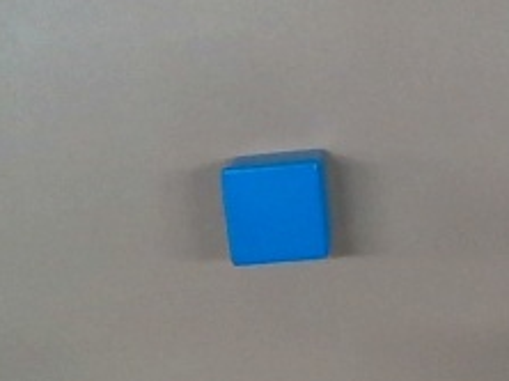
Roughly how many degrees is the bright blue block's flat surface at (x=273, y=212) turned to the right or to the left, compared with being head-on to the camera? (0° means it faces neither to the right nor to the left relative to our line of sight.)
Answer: left by 4°
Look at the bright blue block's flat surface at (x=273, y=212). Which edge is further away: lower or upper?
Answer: lower
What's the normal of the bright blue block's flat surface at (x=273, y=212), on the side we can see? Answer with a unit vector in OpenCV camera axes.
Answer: (-0.09, 0.17, -0.98)
